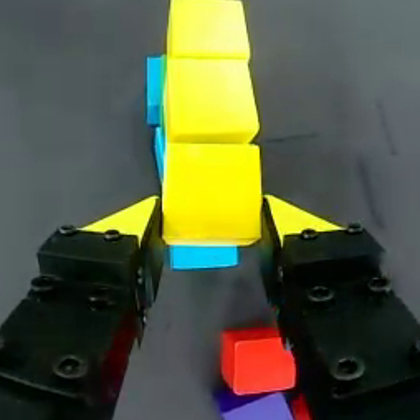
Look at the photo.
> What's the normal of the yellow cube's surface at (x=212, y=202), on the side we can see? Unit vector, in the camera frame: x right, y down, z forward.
x=-0.02, y=-0.05, z=-1.00
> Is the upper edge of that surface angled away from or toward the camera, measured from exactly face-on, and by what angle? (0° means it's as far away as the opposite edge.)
away by 4 degrees
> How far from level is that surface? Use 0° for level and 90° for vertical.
11 degrees
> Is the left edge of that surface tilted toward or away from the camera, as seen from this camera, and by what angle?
away by 1 degree
